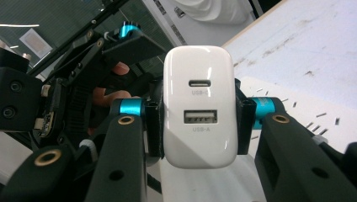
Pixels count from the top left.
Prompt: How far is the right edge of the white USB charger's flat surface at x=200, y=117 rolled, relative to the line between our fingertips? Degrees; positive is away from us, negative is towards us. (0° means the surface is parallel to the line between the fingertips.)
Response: -3

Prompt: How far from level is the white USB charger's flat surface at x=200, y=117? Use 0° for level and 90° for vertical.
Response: 60 deg

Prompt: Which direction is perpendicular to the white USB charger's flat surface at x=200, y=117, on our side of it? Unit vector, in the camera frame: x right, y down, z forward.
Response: (-0.04, -0.15, -0.99)

